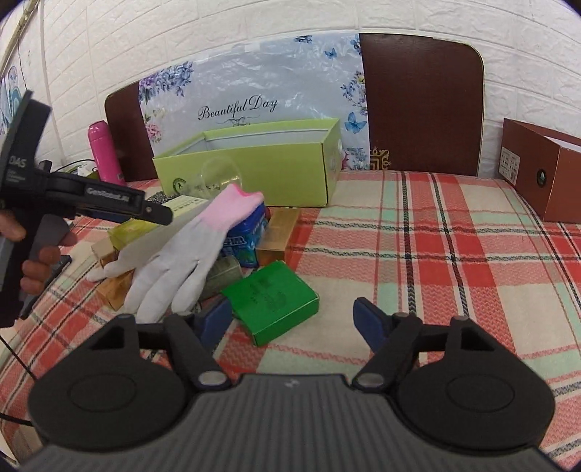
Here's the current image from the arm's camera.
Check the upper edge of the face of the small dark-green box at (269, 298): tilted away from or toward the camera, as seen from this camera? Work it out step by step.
Normal (right, down, forward): x=-0.10, y=-0.80, z=-0.59
Result: Away from the camera
